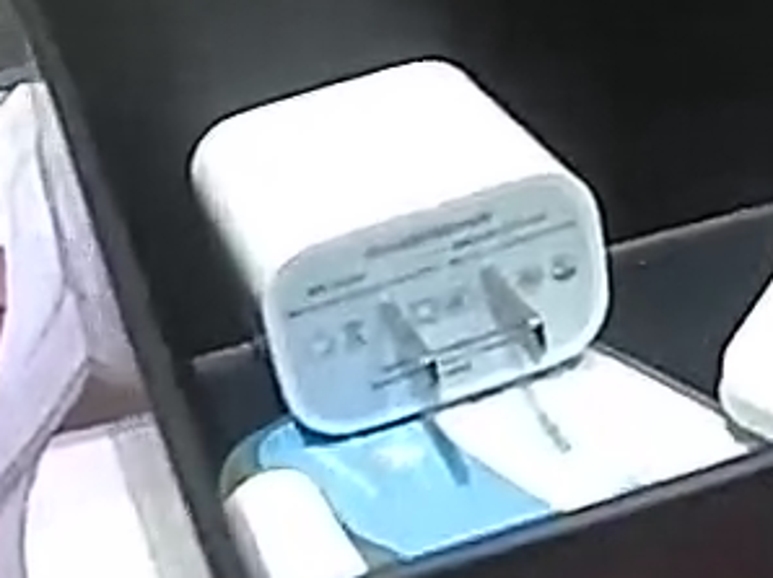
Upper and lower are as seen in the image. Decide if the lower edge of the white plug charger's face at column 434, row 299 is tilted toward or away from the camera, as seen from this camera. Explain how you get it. Normal (right, down, forward): x=0.29, y=0.41, z=-0.87
Result: Away from the camera.
